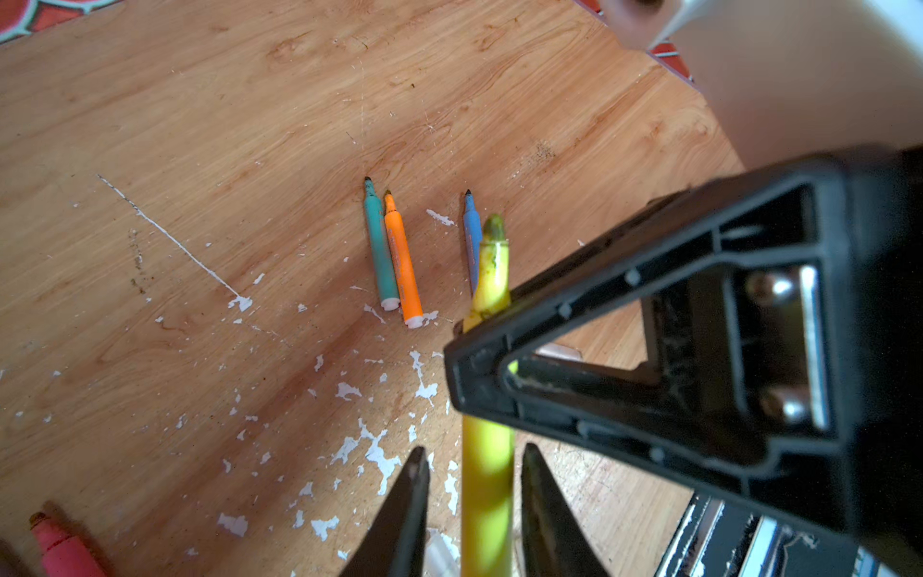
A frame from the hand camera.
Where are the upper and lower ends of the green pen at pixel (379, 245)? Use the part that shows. (367, 176) and (391, 310)
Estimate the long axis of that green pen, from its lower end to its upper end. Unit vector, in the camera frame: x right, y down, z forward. [-0.25, -0.92, 0.30]
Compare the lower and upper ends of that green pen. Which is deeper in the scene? upper
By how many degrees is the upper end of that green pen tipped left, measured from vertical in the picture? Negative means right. 10
